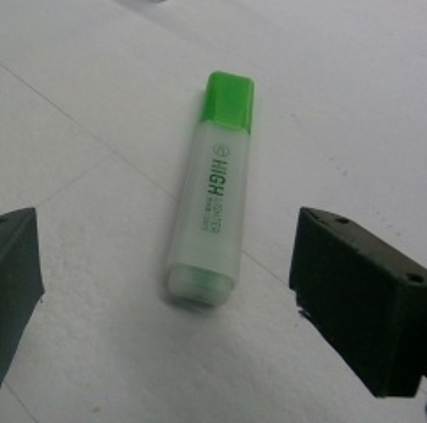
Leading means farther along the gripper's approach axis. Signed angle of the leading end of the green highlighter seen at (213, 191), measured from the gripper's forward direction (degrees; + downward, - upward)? -37
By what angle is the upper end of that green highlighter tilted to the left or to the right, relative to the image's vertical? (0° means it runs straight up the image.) Right by 9°.
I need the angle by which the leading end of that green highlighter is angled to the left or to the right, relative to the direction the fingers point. Right by 17°.
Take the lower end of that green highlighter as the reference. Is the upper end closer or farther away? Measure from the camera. Farther away.
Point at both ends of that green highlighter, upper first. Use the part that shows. (231, 72) and (196, 305)
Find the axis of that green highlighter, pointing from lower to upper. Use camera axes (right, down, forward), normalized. x=0.11, y=-0.79, z=0.60
